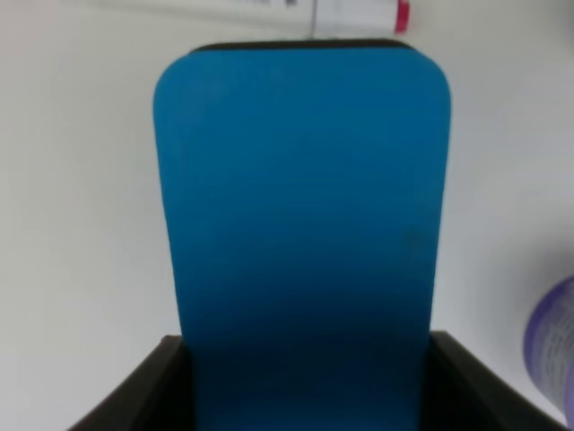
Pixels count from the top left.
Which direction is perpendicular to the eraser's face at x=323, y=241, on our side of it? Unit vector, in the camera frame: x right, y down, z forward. (0.01, 0.30, -0.95)
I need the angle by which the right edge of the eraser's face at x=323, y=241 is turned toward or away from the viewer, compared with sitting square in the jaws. 1 degree away.
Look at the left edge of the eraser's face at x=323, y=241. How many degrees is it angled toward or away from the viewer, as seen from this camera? 4 degrees toward.
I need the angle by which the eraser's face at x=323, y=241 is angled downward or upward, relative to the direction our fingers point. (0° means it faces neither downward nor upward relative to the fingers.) 5 degrees up.
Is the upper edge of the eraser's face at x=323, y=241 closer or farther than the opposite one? Closer.
